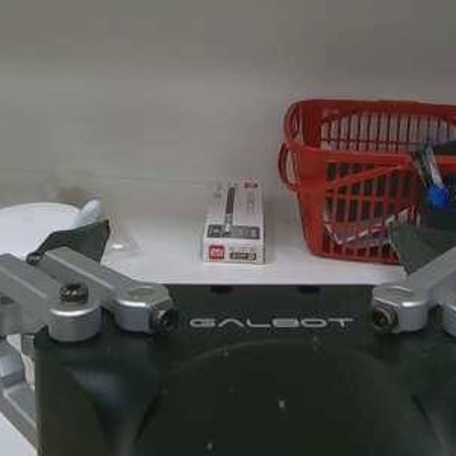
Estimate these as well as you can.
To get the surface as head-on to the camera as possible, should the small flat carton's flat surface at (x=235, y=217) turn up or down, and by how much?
turn it 63° down

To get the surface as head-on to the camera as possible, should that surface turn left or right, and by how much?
turn it 1° left

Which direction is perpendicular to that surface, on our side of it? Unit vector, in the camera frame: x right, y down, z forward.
(0.00, -0.88, -0.47)

